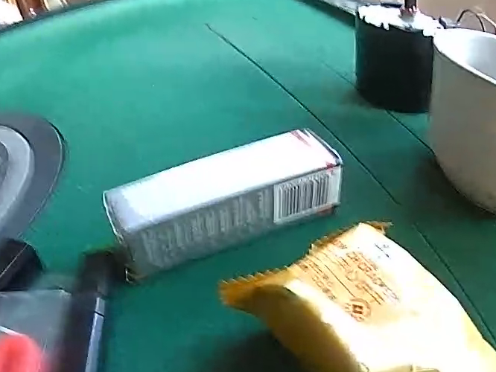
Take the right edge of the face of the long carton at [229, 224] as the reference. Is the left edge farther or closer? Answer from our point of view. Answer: Closer
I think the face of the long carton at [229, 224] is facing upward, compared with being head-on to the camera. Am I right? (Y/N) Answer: N
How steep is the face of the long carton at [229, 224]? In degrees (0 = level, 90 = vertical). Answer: 88°
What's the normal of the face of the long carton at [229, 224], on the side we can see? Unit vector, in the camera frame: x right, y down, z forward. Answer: x=0.45, y=0.49, z=-0.74
